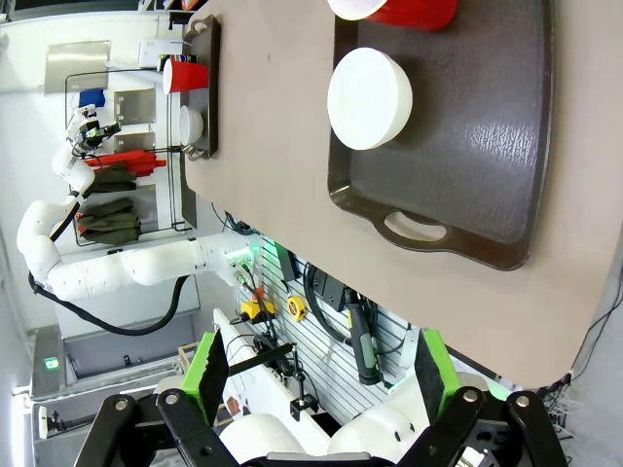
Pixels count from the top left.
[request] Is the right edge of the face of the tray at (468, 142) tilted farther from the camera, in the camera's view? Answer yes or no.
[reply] no
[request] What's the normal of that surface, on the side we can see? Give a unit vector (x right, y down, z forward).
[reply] [-0.81, 0.17, -0.56]
